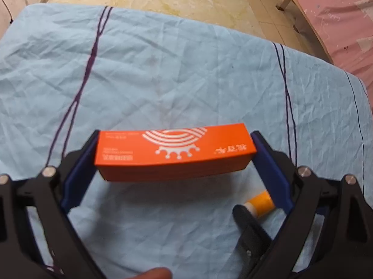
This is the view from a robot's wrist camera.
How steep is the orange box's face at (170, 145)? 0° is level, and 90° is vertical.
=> 23 degrees
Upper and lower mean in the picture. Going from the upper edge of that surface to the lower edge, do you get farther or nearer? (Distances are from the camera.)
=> Nearer
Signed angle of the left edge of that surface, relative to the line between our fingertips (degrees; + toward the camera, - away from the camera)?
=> 3
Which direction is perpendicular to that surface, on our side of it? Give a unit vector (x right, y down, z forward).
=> [0.11, -0.54, -0.84]
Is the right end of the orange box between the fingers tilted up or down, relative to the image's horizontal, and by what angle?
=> Up by 5 degrees
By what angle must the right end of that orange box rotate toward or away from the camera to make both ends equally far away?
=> Turn it toward the camera by 7 degrees
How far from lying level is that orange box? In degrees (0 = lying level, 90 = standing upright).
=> 3 degrees
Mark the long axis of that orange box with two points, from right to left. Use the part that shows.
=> (255, 144) and (93, 157)
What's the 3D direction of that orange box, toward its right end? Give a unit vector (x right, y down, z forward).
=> [0.98, -0.08, 0.17]
